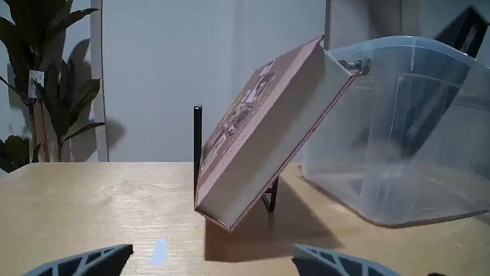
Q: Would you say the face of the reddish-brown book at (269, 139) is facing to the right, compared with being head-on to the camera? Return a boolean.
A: true
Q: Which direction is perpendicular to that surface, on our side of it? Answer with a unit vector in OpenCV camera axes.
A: (0.11, 0.15, -0.98)
